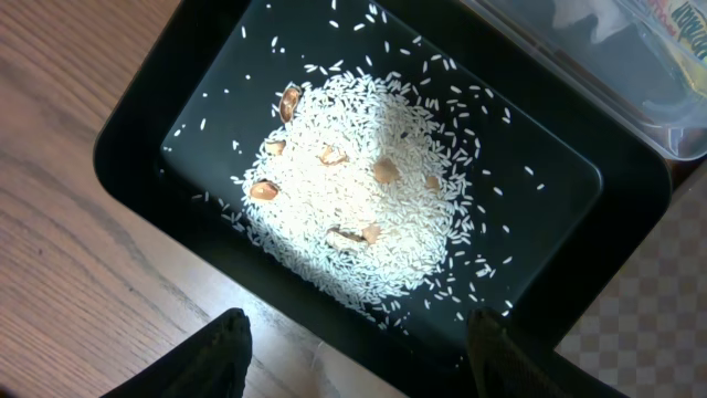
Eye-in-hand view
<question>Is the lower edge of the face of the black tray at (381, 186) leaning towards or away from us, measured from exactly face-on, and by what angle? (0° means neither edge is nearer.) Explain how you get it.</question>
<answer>Normal (right, down, forward): x=-0.02, y=0.10, z=-0.99
Result: 4 degrees away</answer>
